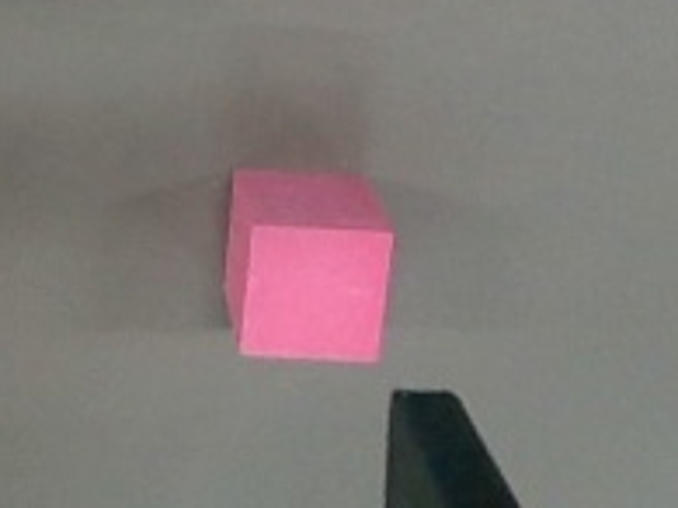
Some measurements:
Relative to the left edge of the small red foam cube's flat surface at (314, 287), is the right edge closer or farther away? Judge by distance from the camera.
farther away
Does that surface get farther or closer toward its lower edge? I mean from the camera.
farther
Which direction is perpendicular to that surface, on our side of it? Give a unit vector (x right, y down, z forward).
[0.17, 0.42, -0.89]
